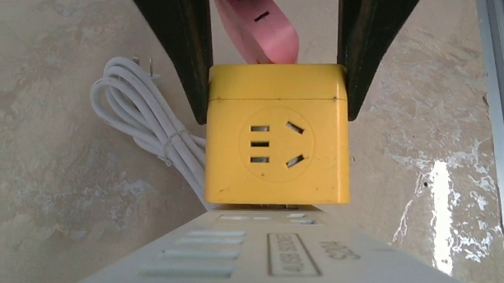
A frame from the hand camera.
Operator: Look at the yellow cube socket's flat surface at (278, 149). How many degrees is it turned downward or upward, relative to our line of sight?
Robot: Up by 7 degrees.
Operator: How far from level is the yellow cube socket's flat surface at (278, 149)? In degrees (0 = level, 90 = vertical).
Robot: 21 degrees.
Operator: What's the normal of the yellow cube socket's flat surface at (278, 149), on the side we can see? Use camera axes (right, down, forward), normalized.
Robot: [-0.08, -0.14, -0.99]
